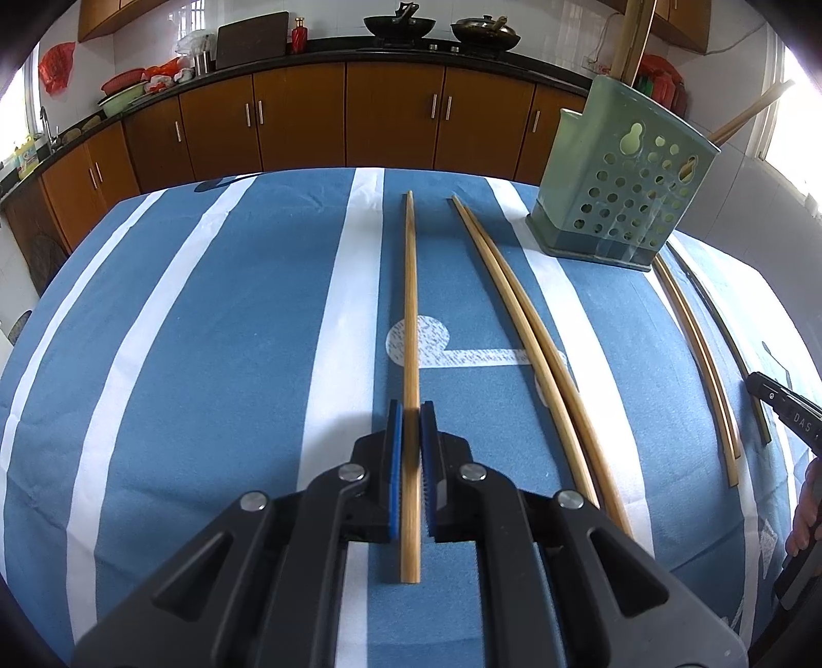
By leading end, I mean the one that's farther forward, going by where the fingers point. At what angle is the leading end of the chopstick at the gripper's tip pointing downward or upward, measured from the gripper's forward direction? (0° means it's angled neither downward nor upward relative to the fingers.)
Upward by 35°.
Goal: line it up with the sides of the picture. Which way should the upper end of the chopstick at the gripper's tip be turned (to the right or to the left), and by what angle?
0°.
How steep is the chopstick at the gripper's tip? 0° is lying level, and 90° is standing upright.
1°.
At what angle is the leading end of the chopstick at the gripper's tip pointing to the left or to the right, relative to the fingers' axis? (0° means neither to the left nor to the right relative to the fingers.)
0°.
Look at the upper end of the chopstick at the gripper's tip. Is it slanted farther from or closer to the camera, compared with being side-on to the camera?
Farther from the camera.
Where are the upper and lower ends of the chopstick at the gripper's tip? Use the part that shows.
(410,190) and (411,583)
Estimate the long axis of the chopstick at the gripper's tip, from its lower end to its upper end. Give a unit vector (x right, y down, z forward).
(0.00, -0.77, 0.64)
